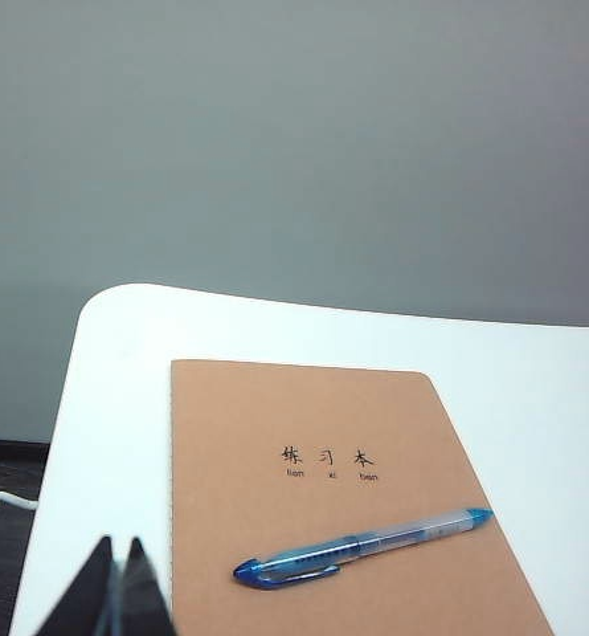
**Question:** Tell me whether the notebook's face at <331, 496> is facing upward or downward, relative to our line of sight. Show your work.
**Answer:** Normal (right, down, forward): [0.19, -0.79, -0.58]
Result: Upward

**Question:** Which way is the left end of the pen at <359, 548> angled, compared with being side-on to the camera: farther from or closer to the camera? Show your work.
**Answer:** Ends: left <235, 582>; right <491, 511>
Axis, right to left (right, down, forward): [-0.87, 0.12, -0.48]
Result: Closer to the camera

